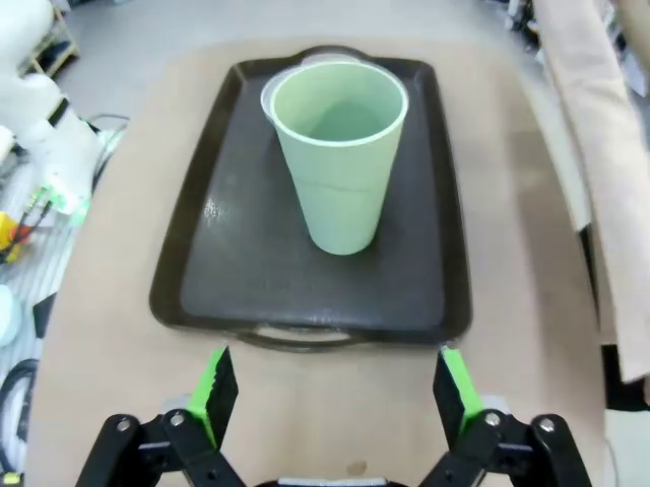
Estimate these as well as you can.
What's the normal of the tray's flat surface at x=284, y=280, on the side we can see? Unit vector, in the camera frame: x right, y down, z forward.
x=-0.08, y=-0.47, z=-0.88
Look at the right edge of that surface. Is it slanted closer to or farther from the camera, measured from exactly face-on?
Closer
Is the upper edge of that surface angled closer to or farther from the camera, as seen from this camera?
Farther
